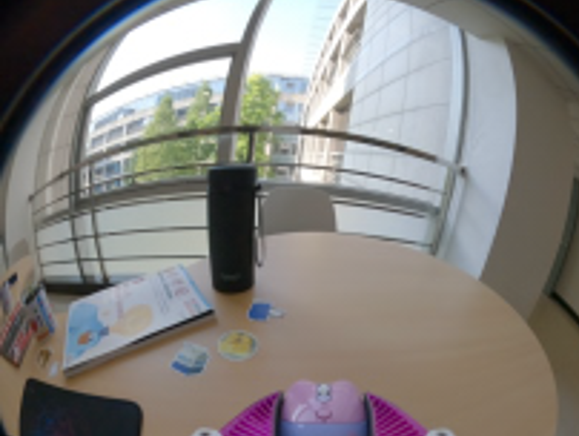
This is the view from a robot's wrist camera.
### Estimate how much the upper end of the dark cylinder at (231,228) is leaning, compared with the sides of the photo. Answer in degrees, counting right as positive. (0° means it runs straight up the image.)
-1

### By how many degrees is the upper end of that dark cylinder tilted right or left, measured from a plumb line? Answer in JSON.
{"direction": "left", "degrees": 1}

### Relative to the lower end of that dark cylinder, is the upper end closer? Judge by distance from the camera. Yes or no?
yes

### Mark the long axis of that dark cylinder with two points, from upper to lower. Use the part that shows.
(232,165) and (234,291)

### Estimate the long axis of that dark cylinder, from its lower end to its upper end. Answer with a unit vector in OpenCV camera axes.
[0.06, -0.97, -0.21]

